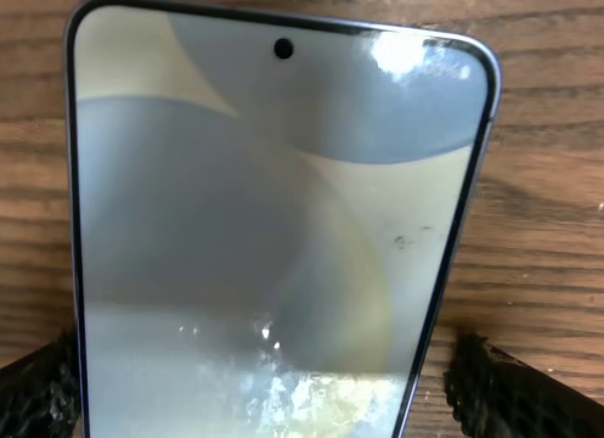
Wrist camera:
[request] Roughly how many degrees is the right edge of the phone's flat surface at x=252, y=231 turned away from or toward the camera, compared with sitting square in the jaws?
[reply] 0°
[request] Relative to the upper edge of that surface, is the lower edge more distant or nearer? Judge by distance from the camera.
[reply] More distant
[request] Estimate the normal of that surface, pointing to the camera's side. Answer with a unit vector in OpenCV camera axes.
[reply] (0.07, 0.33, -0.94)
